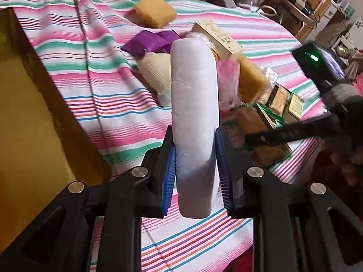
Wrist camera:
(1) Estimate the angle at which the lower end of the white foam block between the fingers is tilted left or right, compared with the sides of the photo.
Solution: Right by 2°.
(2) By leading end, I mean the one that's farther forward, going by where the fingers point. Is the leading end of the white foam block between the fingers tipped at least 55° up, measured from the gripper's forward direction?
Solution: Yes.
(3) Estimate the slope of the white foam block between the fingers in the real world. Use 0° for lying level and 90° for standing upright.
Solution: 37°.
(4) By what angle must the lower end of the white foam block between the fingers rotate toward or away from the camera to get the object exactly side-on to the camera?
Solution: Turn it toward the camera by 11°.
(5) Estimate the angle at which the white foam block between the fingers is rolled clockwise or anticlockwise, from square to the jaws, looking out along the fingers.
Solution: Anticlockwise by 2°.
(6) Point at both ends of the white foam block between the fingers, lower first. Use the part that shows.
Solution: 196,219 and 192,37
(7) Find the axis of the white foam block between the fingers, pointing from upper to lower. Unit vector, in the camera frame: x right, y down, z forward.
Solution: [0.03, 0.98, 0.19]
